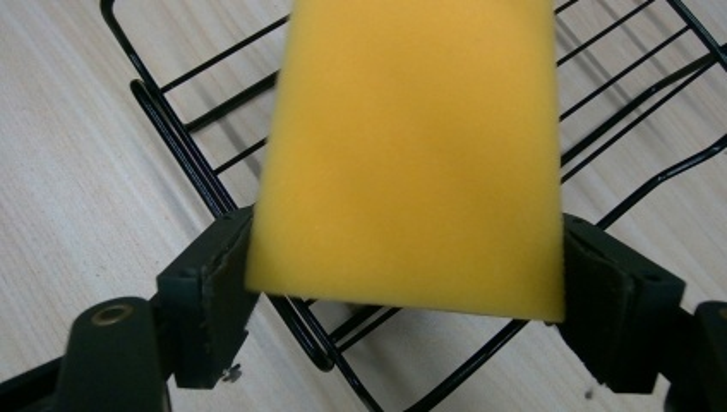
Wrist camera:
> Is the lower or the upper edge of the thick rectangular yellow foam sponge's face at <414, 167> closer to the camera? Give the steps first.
Normal (right, down, forward): [-0.03, -0.09, -1.00]
Result: The lower edge.
